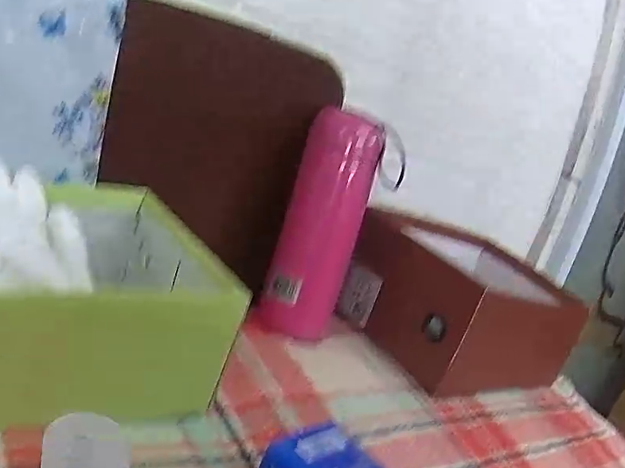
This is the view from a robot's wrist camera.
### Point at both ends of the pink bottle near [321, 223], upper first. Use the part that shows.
[350, 112] and [288, 335]

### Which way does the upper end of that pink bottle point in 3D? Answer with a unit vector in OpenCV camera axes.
(0.29, -0.96, -0.02)

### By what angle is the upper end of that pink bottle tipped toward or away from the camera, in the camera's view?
0 degrees

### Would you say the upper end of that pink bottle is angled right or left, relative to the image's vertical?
right

